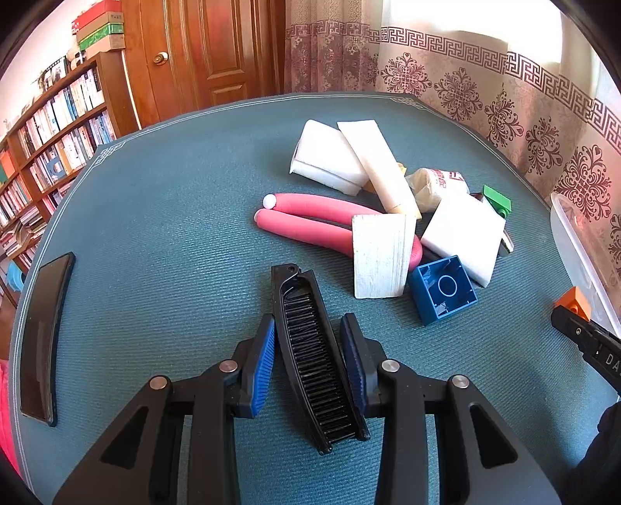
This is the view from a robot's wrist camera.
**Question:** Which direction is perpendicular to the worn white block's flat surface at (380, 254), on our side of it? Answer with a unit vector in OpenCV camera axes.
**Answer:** [-0.07, 0.62, -0.78]

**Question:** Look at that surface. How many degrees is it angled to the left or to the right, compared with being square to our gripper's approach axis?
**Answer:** Left by 5°

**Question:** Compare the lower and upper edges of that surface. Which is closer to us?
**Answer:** Upper

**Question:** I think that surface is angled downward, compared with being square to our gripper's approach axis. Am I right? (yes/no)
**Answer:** Yes

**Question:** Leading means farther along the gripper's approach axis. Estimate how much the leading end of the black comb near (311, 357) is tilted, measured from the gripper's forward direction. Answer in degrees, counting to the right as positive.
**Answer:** -19

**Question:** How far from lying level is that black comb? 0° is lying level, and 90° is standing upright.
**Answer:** 0°

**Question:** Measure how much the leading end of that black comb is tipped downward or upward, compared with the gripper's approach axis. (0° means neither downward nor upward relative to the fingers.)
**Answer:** Up by 38°

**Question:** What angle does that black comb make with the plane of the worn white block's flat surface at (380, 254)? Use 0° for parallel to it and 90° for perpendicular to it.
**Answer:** 67°

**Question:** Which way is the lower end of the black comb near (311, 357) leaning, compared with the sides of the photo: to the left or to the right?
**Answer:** Right

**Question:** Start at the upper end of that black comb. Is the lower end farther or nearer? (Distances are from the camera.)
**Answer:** Nearer

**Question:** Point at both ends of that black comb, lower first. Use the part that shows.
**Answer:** (340, 449) and (285, 262)

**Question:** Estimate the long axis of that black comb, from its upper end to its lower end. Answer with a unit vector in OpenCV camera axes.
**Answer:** [0.27, 0.75, -0.60]

